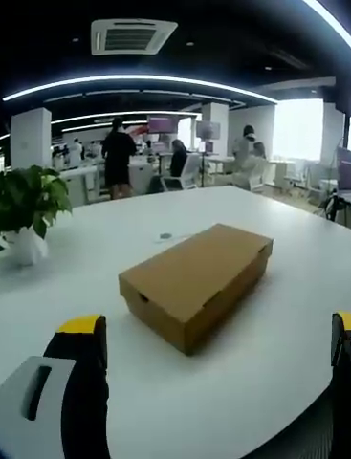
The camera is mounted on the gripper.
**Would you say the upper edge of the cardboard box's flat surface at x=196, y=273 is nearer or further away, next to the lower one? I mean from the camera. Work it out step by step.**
Normal (right, down, forward): [-0.04, -0.91, -0.41]
Result: further away

